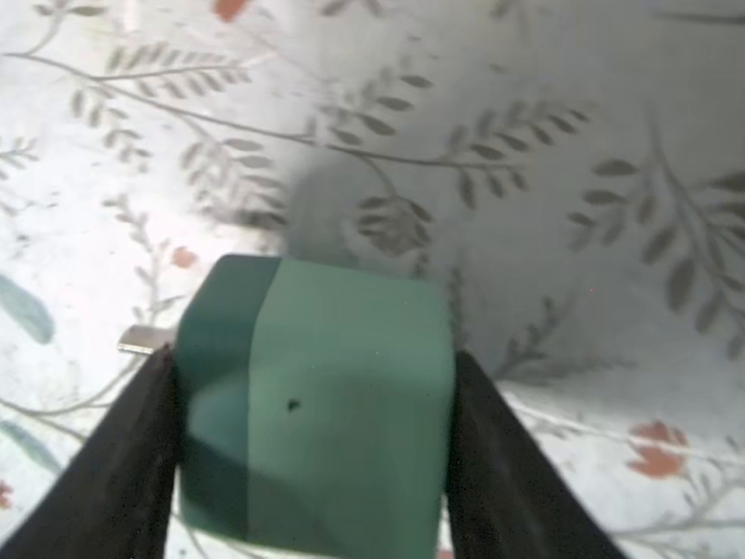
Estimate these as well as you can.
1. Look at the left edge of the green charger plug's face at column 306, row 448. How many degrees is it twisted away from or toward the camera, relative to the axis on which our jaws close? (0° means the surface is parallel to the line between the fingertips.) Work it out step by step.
Normal (right, down, forward): [-0.04, 0.47, -0.88]
Line between the fingertips: [0.99, -0.02, 0.12]
Result: 9 deg away.
